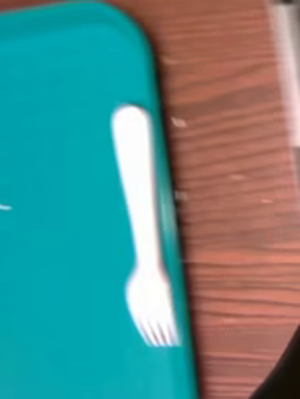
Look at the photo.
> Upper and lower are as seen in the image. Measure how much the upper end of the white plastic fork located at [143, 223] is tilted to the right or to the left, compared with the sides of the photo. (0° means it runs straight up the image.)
left by 6°
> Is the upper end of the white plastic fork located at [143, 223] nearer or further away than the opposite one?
nearer
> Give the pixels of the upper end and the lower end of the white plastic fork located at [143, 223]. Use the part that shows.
[132, 105] and [156, 350]
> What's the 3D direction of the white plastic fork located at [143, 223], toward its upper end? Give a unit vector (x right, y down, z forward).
[-0.12, -0.99, -0.12]
